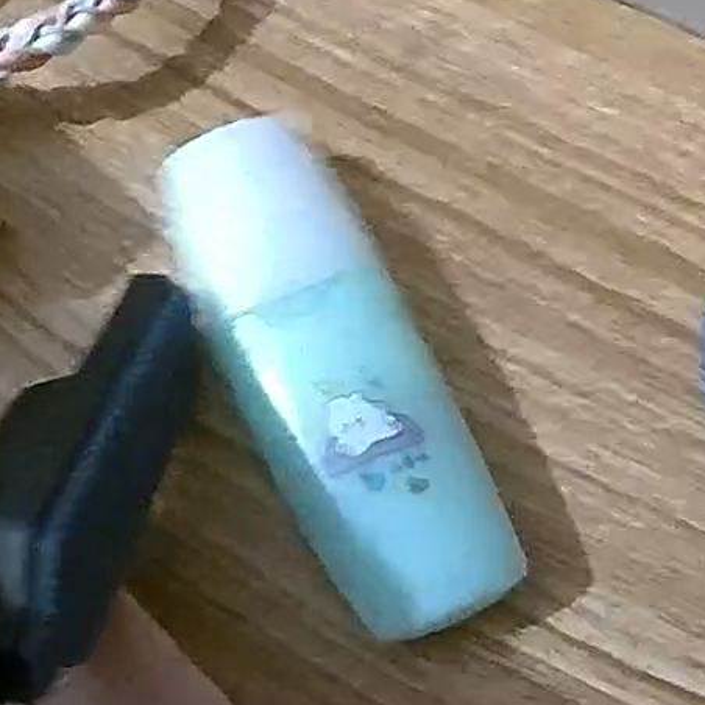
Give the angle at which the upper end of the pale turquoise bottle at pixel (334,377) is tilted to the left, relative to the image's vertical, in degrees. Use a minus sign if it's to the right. 27
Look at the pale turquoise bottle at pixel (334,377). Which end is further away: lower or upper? upper
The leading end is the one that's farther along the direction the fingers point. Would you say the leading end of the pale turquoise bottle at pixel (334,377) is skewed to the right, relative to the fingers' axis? no
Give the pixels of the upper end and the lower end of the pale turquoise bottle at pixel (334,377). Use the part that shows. (217,129) and (463,618)
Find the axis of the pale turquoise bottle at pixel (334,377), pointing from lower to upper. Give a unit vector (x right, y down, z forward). [-0.43, -0.85, 0.31]
